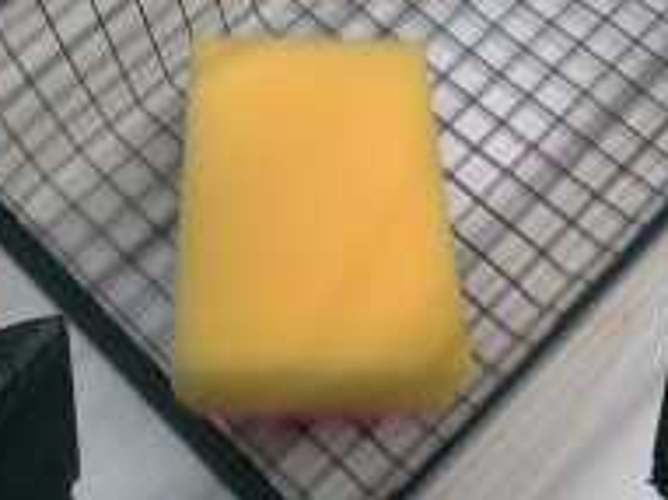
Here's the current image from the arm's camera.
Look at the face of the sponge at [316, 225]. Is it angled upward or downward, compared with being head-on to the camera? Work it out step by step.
Normal (right, down, forward): (0.08, -0.52, -0.85)
Result: upward

